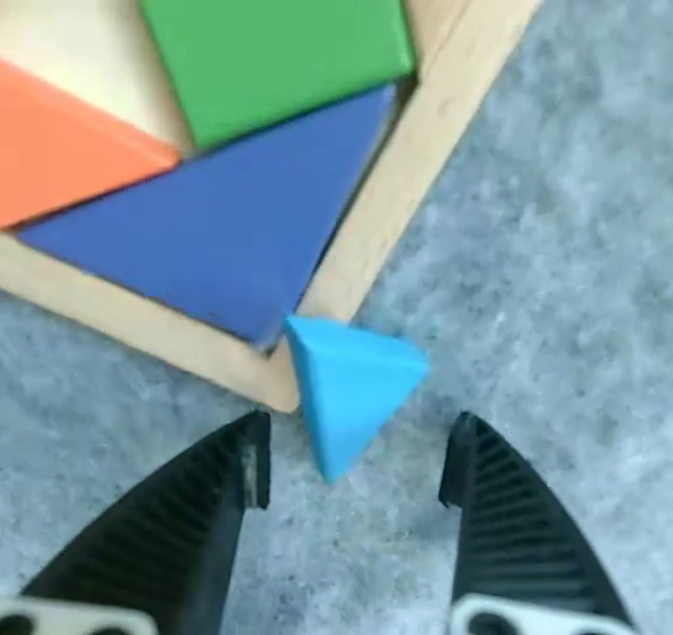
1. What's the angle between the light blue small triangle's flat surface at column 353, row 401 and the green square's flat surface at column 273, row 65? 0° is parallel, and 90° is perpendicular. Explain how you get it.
Normal (right, down, forward): [0.37, 0.51, -0.77]
Other normal: [0.03, 0.43, -0.90]
Result: 22 deg
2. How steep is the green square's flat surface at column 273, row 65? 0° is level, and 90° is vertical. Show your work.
Normal (right, down, forward): [0.03, 0.43, -0.90]
Up: [0.02, 0.42, -0.91]
Result: 1 deg
